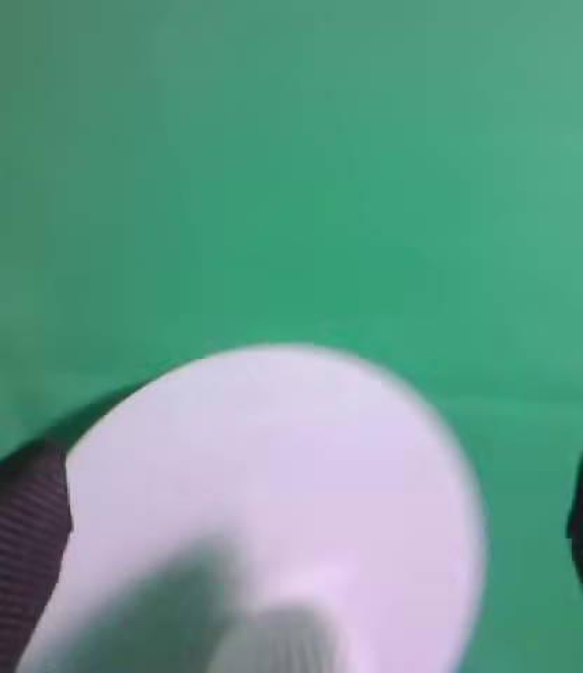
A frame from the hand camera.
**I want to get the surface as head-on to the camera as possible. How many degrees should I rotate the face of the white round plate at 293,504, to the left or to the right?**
Turn it 8 deg left

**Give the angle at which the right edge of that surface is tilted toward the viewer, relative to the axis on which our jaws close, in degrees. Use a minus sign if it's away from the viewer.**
-9

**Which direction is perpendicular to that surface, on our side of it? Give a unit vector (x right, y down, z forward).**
(0.13, 0.05, -0.99)

